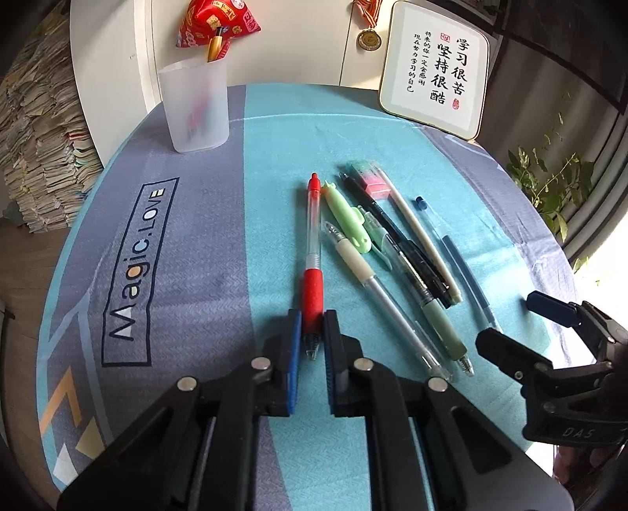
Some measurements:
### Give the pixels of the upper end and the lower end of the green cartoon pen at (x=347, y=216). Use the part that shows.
(x=323, y=182) and (x=369, y=251)

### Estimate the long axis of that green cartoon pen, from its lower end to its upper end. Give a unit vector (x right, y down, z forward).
[-0.38, -0.78, 0.50]

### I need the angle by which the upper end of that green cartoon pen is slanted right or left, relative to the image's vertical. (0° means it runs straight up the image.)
Left by 33 deg.

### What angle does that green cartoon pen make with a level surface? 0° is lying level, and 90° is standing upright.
0 deg.

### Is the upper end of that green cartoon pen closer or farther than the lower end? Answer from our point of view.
Farther.

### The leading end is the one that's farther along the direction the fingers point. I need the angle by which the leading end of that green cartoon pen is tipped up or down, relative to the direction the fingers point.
Up by 42 deg.

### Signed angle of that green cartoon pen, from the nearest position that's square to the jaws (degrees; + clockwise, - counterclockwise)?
-31

